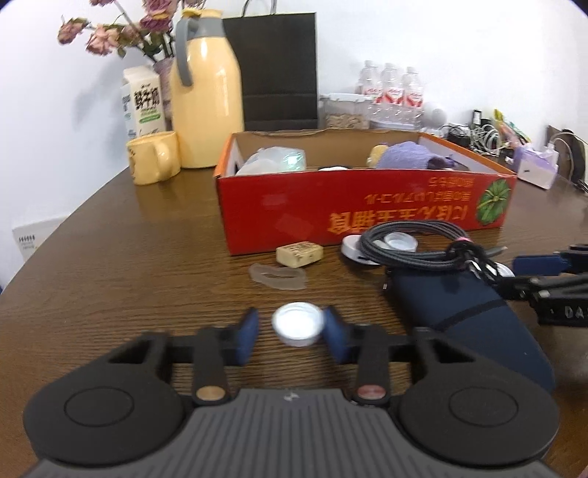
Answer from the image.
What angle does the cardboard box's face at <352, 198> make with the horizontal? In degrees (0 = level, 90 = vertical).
87°

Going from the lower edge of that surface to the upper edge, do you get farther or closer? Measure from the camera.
Closer

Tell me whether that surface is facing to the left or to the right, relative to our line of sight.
To the right

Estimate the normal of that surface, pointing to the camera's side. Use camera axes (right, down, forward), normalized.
x=0.16, y=0.56, z=-0.81

